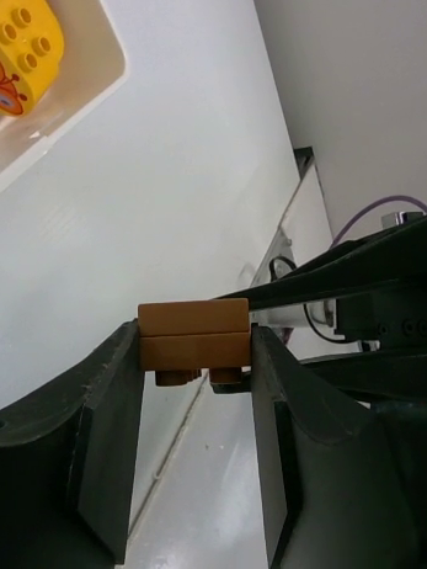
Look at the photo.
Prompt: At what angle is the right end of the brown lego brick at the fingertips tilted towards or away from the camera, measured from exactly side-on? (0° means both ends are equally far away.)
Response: Towards by 4 degrees

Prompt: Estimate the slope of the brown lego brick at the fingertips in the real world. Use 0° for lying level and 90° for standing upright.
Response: 62 degrees

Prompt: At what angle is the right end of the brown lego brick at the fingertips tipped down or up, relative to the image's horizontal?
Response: Up by 4 degrees

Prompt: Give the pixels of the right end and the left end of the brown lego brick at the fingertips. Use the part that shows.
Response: (248, 314) and (138, 321)

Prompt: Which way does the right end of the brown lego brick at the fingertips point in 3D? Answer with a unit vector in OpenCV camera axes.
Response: x=1.00, y=-0.06, z=-0.02

